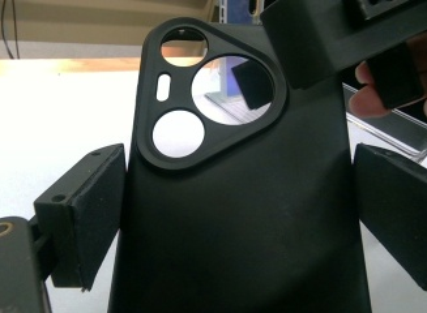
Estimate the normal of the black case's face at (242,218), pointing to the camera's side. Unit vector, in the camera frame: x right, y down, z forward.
[0.02, -0.25, -0.97]
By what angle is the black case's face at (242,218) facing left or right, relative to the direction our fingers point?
0 deg.
